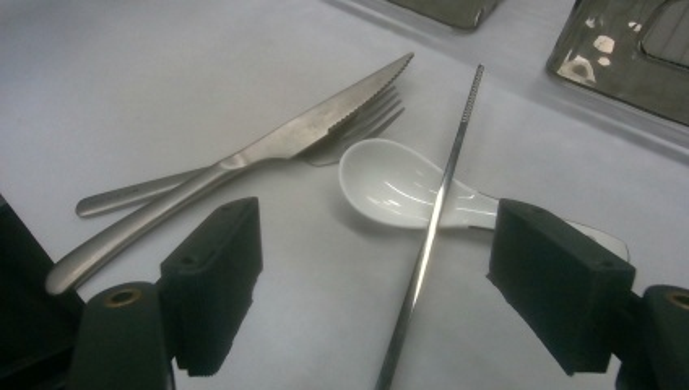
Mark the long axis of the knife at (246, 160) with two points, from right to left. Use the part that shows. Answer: (416, 64) and (37, 280)
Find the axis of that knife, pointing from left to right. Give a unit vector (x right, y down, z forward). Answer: (0.85, -0.51, 0.12)
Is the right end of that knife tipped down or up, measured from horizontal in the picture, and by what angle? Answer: up by 30°
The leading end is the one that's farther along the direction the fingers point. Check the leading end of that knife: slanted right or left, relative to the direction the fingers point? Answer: right
